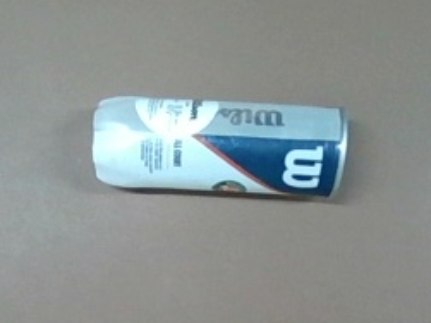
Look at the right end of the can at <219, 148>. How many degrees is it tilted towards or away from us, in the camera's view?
1° towards us
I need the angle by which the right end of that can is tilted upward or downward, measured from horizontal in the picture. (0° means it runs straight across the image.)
3° downward
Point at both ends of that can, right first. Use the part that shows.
<345, 155> and <93, 142>
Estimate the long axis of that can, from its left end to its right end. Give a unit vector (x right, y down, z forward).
[1.00, 0.06, -0.02]
